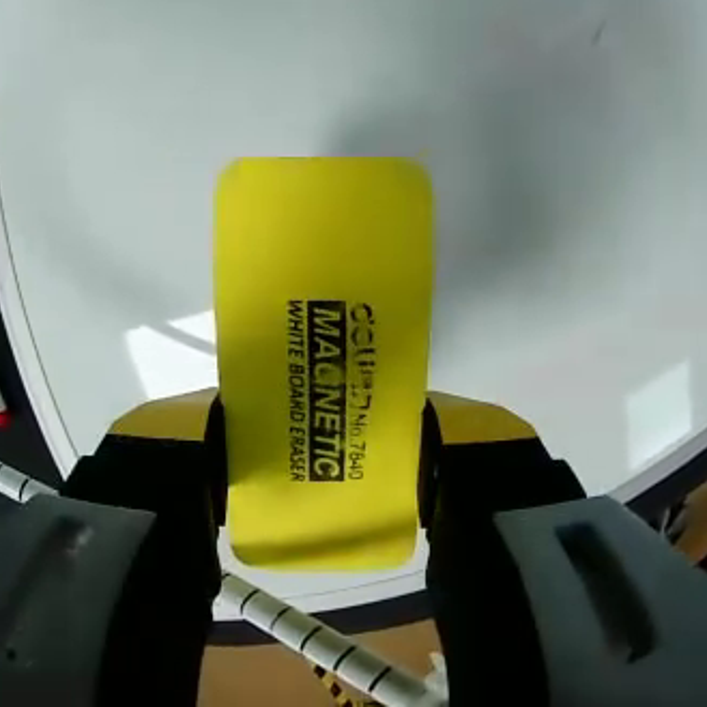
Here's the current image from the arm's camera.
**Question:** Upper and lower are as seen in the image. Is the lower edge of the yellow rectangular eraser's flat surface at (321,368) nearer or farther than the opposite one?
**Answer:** farther

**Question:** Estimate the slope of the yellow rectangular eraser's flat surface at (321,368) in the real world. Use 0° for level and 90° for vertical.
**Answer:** 4°

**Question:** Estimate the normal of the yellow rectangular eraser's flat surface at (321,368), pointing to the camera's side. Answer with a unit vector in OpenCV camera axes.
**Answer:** [0.07, 0.22, -0.97]

